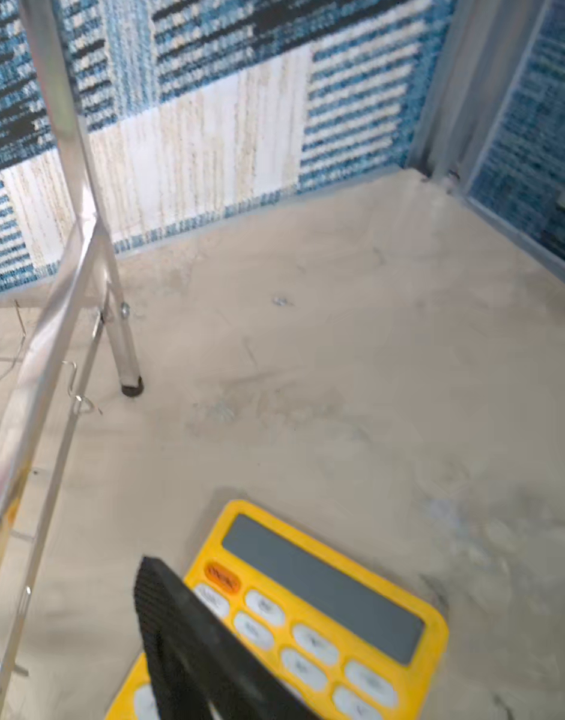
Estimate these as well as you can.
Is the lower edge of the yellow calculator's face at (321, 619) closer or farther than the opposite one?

Closer.

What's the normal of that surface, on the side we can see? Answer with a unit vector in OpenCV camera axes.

(0.09, -0.60, -0.79)

